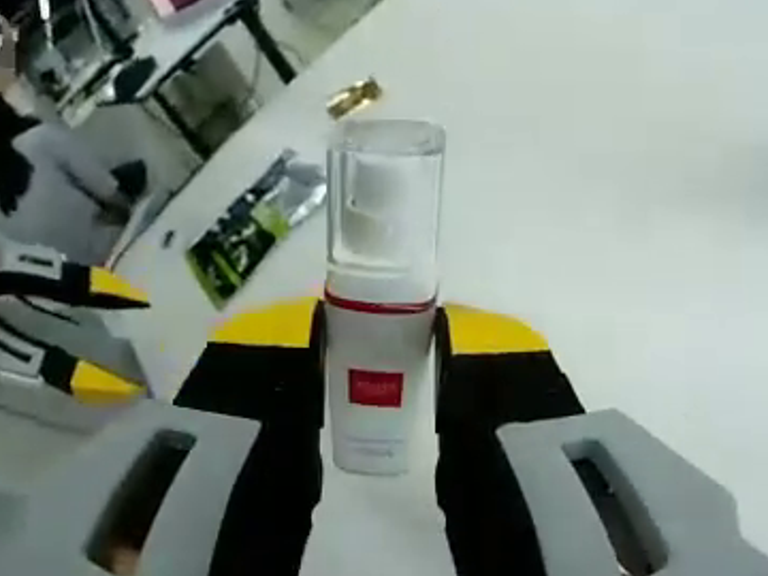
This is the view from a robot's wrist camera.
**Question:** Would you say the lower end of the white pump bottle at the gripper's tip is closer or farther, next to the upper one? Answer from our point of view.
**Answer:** farther

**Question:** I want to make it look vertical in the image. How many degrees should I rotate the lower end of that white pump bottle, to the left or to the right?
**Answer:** turn it 3° right

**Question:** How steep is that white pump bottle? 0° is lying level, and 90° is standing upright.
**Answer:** 54°

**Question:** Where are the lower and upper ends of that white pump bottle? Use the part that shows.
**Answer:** column 368, row 473 and column 385, row 119

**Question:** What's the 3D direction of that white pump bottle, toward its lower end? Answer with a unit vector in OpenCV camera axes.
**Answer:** (-0.04, 0.85, 0.52)

